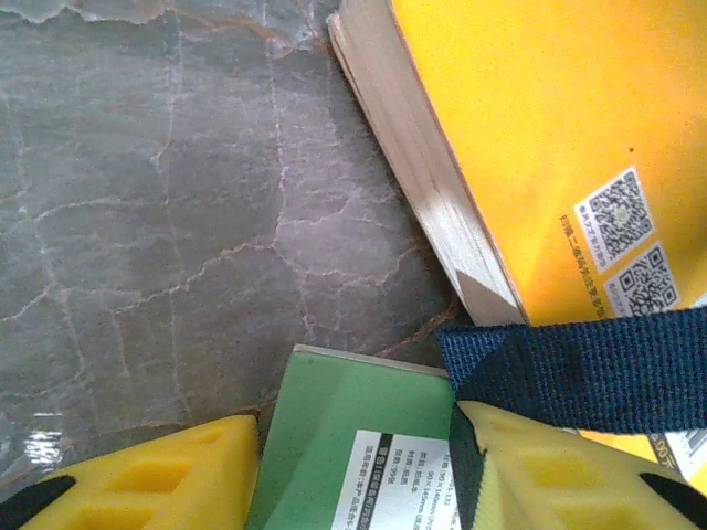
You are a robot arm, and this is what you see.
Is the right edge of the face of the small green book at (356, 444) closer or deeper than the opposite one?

deeper

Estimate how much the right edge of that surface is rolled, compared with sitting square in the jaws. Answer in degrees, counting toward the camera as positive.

-15

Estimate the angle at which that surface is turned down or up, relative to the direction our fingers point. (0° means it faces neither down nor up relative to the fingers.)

up by 24 degrees

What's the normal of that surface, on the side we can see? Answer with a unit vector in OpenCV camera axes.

[0.25, 0.02, -0.97]

